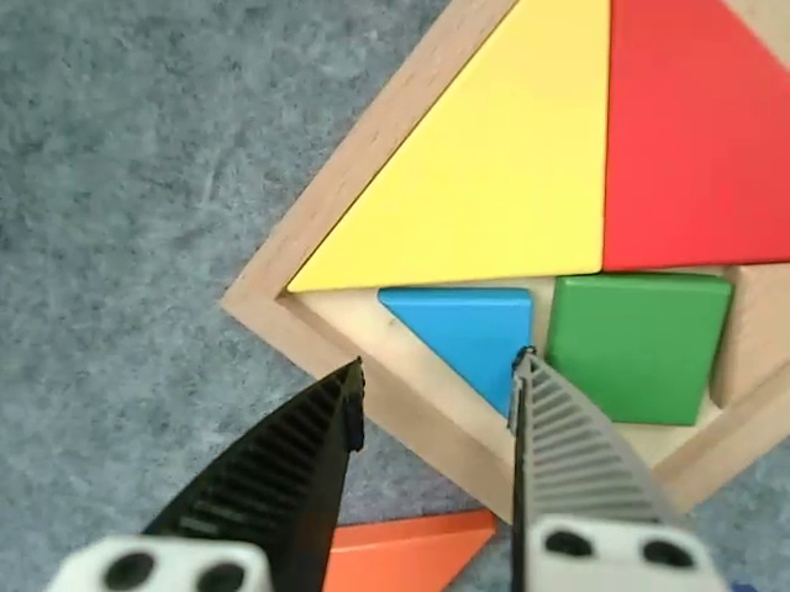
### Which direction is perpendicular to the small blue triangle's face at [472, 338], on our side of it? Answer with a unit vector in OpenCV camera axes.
x=-0.09, y=0.38, z=-0.92

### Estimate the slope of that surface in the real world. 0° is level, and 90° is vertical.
3°

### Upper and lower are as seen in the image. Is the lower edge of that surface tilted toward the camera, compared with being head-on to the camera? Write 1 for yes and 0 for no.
0

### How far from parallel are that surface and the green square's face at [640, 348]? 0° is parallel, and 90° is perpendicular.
3°

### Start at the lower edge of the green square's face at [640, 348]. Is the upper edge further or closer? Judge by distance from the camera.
Closer

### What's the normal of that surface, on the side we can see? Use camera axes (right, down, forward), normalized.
x=-0.09, y=0.34, z=-0.94

